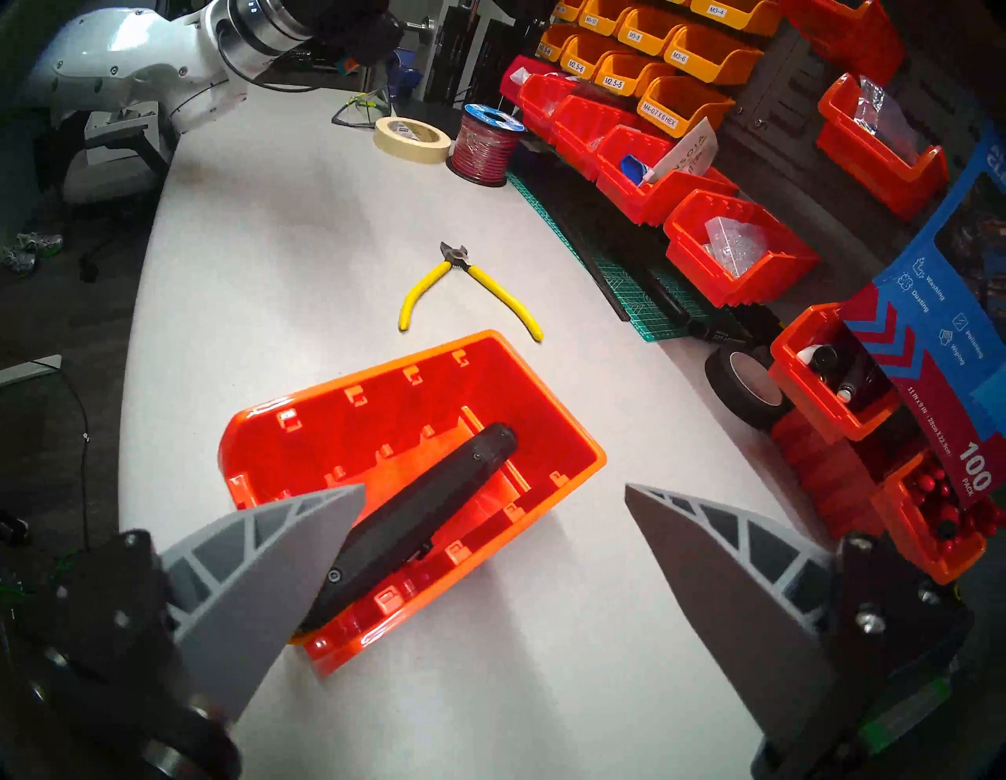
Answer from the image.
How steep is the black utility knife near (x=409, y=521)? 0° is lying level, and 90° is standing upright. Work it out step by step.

Ends: left (x=293, y=626); right (x=509, y=427)
Axis, right to left (right, down, forward): [-0.45, 0.33, -0.83]
Up: [0.34, -0.60, -0.73]
Result: 15°.

